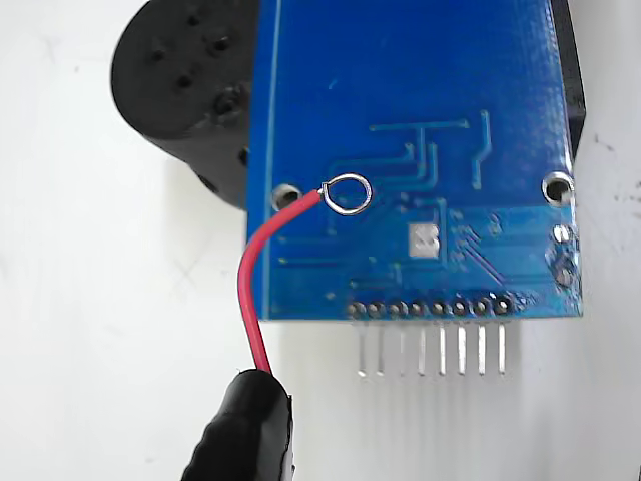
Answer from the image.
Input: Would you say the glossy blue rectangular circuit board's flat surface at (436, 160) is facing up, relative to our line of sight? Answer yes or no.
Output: Yes
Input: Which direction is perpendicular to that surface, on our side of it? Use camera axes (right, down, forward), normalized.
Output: x=-0.20, y=-0.26, z=-0.94
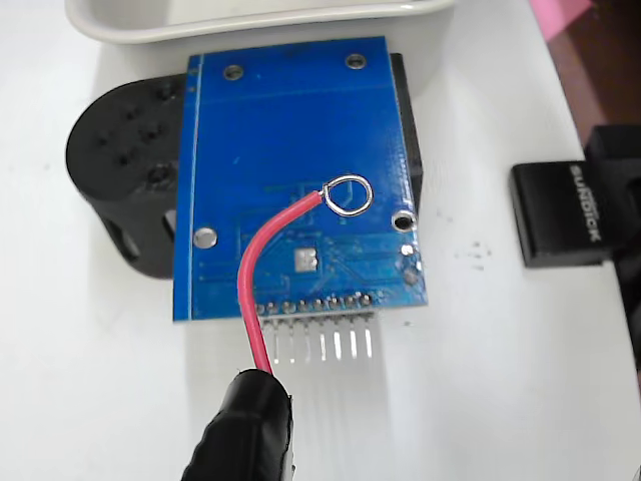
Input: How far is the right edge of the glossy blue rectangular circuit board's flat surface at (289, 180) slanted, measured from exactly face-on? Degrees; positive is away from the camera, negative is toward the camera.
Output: -4
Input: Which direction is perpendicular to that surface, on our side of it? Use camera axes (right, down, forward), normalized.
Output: x=-0.02, y=-0.51, z=-0.86
